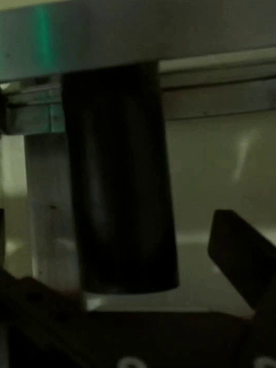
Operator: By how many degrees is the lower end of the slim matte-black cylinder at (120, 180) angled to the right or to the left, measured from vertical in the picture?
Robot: 6 degrees right
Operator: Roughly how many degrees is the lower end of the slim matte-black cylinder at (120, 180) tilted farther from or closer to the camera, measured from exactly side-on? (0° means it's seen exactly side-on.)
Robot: 1 degree closer
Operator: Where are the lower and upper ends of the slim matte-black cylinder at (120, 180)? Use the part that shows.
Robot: (132, 293) and (108, 67)
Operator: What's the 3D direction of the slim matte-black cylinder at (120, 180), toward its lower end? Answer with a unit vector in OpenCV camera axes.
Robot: (0.10, 0.99, 0.00)
